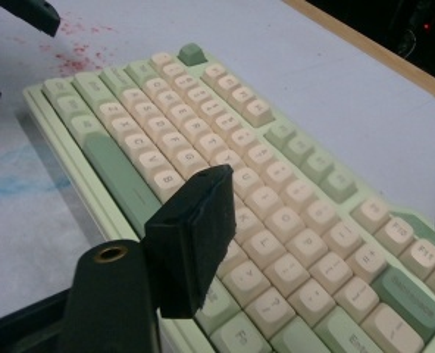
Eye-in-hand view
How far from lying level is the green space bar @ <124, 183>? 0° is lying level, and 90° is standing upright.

0 degrees

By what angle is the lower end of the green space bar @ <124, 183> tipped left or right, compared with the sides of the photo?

Right by 32 degrees

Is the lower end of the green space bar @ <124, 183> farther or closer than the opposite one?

Closer

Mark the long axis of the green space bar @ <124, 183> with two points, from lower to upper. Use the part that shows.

<154, 230> and <93, 133>

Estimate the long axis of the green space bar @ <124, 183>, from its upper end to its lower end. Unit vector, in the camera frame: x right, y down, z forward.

[0.51, 0.63, -0.58]

